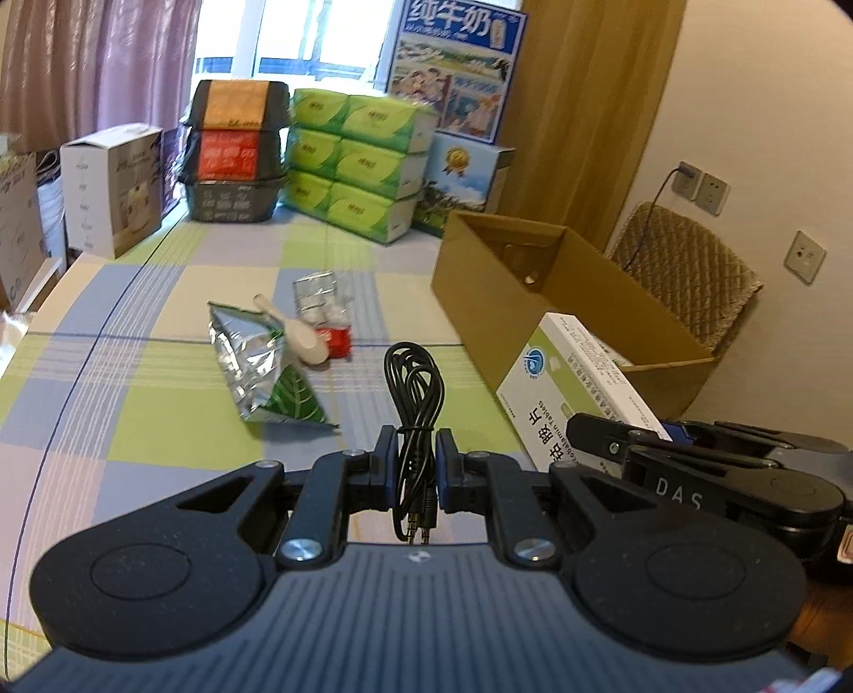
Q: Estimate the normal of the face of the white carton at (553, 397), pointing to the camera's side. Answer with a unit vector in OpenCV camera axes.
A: [-0.91, -0.03, -0.42]
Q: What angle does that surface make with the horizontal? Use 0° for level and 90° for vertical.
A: 86°
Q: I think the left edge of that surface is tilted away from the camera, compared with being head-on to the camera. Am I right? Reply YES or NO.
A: YES
